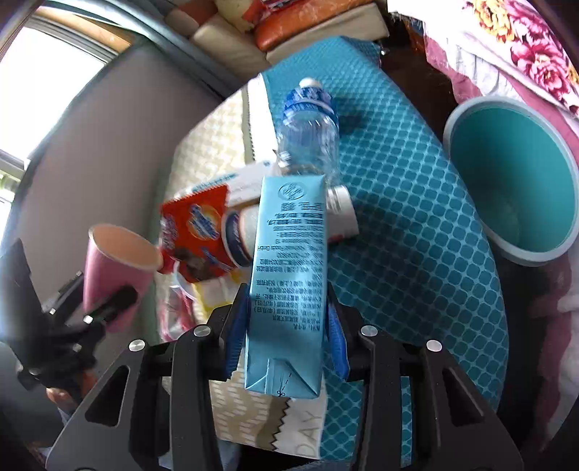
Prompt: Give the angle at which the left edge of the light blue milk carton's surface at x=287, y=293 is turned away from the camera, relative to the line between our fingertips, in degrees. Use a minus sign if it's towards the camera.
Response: 11

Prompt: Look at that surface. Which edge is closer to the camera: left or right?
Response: right

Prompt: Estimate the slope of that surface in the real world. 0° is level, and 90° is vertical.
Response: 23 degrees

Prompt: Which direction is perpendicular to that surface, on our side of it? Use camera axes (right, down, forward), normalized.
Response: (-0.18, -0.28, -0.94)

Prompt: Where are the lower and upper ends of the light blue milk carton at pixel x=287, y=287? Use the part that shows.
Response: x=285, y=398 and x=288, y=174

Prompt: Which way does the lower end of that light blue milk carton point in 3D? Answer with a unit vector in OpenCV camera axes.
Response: (-0.01, 0.96, -0.29)

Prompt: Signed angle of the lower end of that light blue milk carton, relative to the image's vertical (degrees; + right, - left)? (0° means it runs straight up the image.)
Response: -1

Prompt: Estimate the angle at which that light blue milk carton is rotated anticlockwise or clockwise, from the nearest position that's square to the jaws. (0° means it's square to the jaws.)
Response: 1 degree clockwise

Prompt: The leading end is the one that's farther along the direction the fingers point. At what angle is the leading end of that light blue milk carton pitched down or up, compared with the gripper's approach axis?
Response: 58 degrees up

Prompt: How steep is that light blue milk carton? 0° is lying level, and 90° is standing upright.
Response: 2 degrees

